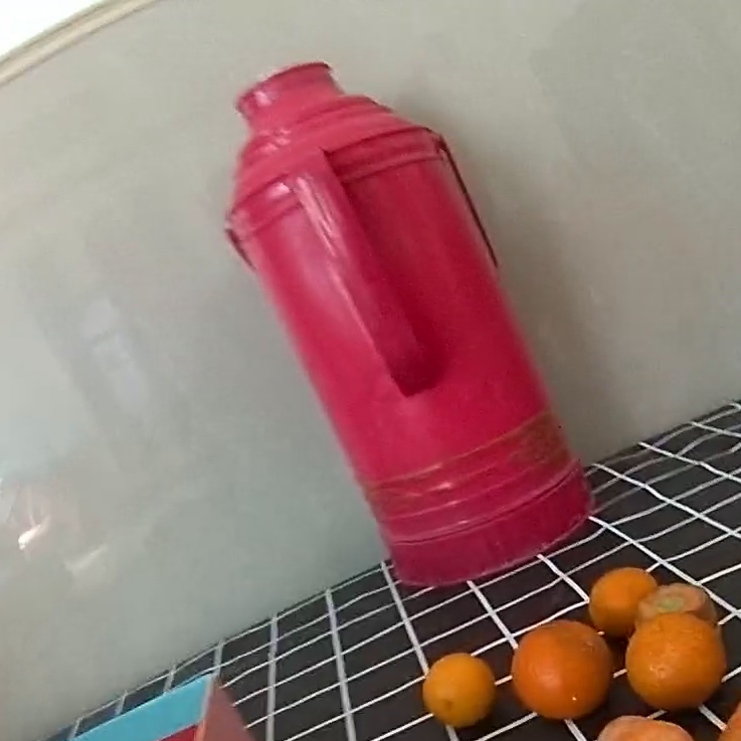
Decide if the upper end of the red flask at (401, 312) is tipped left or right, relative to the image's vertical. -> Left.
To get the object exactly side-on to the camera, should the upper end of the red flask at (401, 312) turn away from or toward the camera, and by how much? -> Turn it away from the camera by 3 deg.
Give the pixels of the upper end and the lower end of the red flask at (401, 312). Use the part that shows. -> (283, 70) and (509, 565)
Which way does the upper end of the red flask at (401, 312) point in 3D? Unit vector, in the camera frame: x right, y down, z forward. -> (-0.41, -0.91, -0.10)
